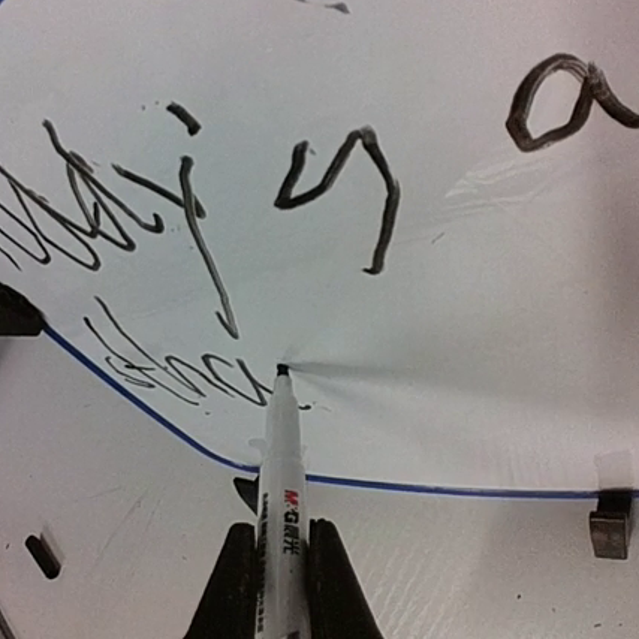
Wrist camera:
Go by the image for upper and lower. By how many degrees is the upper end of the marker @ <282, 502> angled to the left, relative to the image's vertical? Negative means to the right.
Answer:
0
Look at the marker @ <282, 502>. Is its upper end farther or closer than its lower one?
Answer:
Farther
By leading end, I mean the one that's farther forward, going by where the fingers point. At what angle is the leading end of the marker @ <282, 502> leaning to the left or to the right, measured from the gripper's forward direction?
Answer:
0°
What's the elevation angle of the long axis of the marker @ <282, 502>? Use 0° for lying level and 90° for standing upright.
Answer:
27°
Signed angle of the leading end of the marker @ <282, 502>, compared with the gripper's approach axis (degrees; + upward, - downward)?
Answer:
-1
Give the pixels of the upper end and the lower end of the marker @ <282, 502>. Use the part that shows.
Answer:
<283, 365> and <282, 638>
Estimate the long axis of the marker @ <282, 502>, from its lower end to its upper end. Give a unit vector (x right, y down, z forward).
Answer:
(-0.06, -0.49, 0.87)
